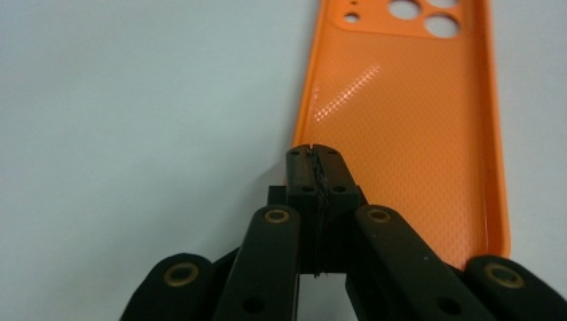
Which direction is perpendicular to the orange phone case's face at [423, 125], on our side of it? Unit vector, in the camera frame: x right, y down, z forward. [-0.06, -0.39, -0.92]
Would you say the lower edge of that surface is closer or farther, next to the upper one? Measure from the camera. closer
